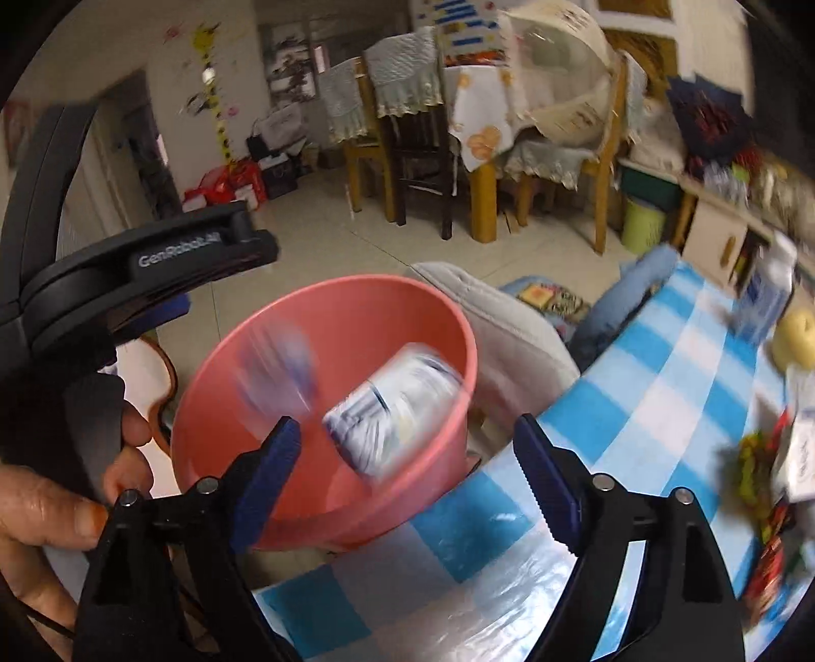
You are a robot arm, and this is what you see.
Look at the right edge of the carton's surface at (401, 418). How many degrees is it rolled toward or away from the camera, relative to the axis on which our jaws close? 1° away
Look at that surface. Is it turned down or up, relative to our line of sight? up
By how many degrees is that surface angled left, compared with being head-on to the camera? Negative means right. 0
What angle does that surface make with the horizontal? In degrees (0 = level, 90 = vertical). 14°
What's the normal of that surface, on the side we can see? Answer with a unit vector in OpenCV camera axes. [0.02, -0.58, -0.81]
